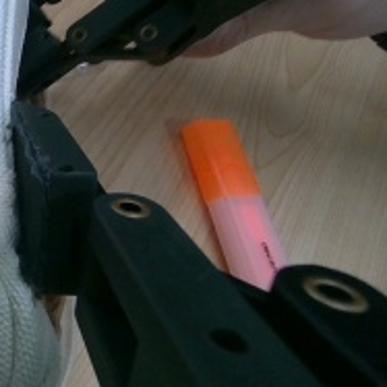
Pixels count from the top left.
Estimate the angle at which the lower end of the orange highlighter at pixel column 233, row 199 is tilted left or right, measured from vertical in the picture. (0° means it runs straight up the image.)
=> 20° right
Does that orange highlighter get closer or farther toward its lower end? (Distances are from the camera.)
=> closer
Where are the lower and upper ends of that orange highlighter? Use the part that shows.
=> column 265, row 289 and column 204, row 118
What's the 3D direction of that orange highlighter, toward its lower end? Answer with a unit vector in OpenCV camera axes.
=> x=0.24, y=0.93, z=-0.28
